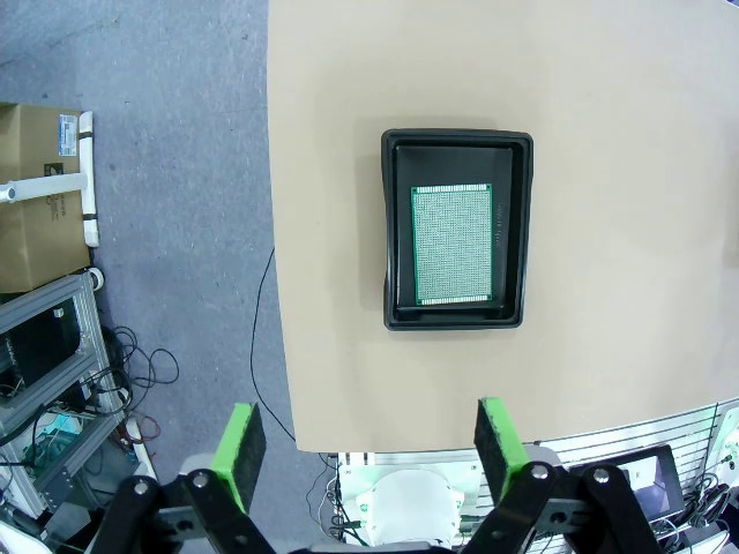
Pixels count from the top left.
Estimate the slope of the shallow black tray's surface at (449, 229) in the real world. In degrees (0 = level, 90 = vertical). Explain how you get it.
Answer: Normal (right, down, forward): (-0.01, 0.27, -0.96)
Up: (-0.01, 0.26, -0.97)
Result: 1 degree.
